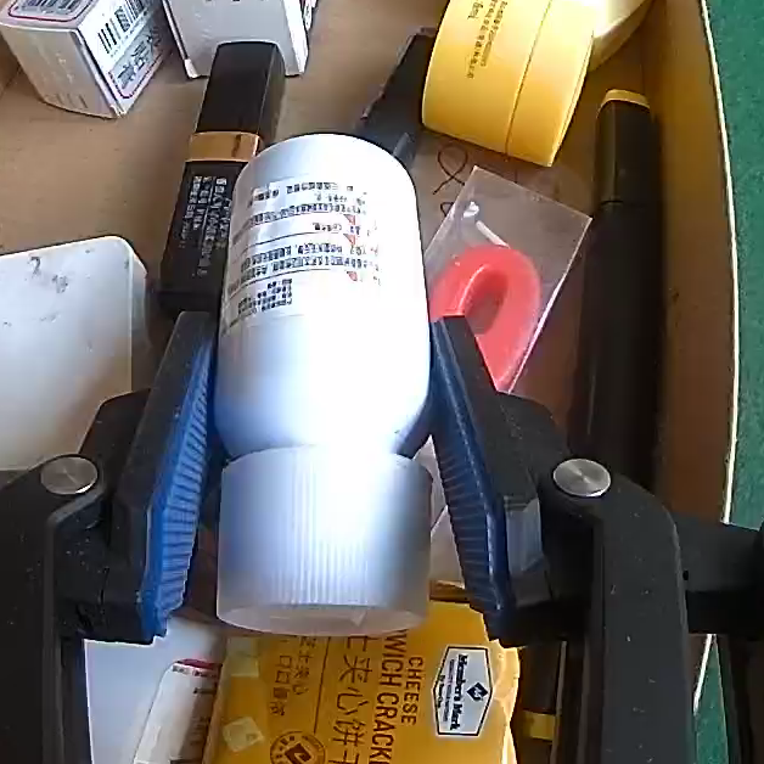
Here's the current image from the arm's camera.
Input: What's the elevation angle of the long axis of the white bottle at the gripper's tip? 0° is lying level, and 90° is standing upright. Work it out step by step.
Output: Ends: upper x=314, y=134; lower x=333, y=634
Axis, lower to upper (right, down, forward): x=-0.07, y=-0.97, z=0.25
Up: x=-0.10, y=-0.36, z=-0.93
Result: 7°
